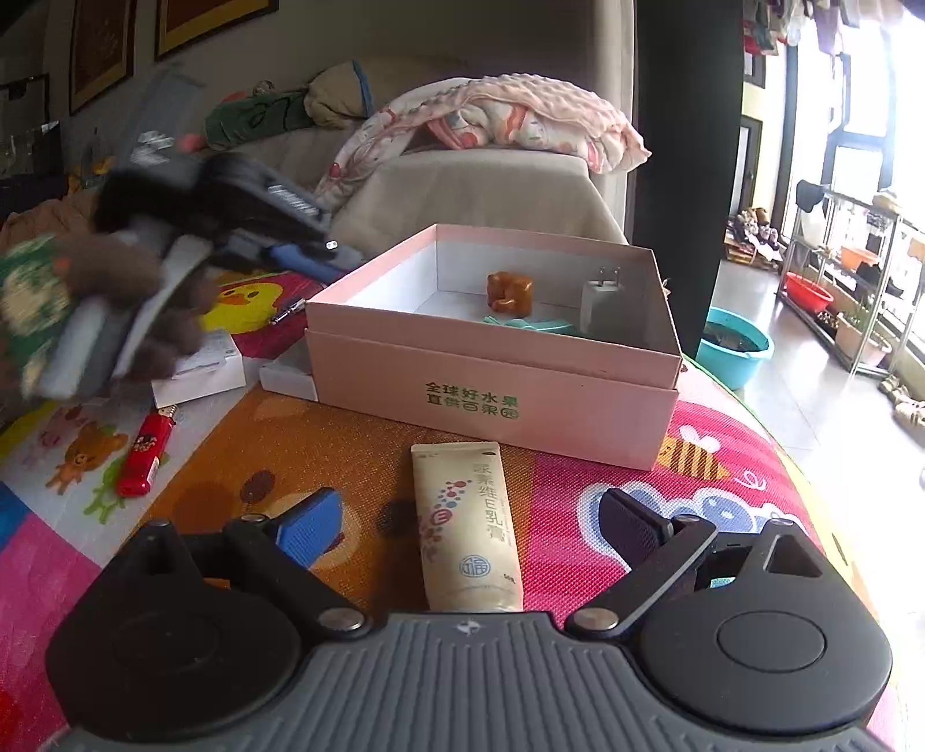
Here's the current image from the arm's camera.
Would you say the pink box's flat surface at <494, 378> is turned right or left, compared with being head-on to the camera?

Left.

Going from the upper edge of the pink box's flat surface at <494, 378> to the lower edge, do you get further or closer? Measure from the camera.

Further.

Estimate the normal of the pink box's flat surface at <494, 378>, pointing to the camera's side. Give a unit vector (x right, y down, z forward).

(-0.31, 0.47, -0.82)

